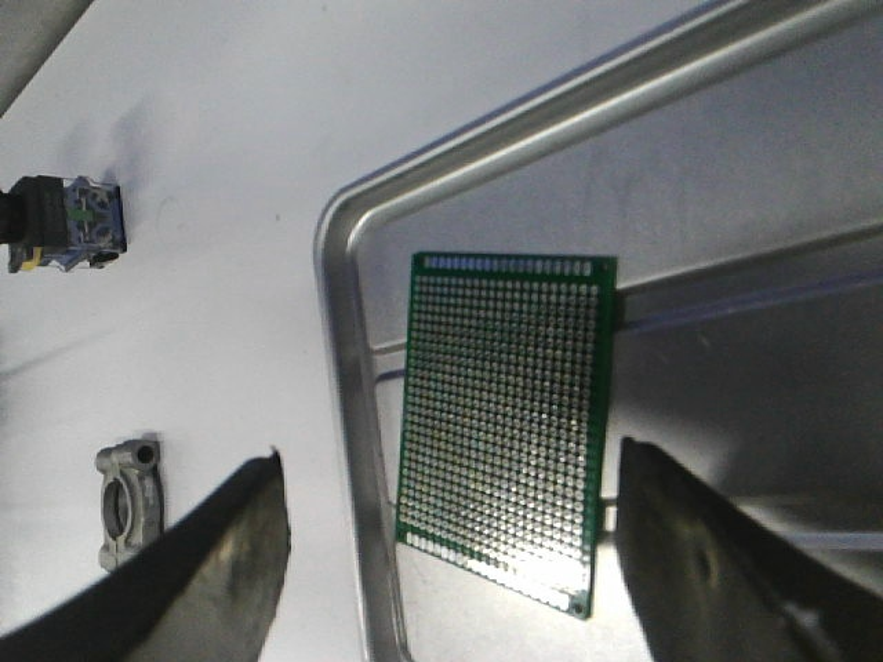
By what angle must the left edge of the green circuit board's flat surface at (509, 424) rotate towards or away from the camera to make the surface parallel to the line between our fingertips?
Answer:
Turn it towards the camera by 40 degrees
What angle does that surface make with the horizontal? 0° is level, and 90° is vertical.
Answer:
1 degree
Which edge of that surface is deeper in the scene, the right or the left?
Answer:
Left
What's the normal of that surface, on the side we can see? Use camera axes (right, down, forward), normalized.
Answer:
x=-0.66, y=0.02, z=-0.75
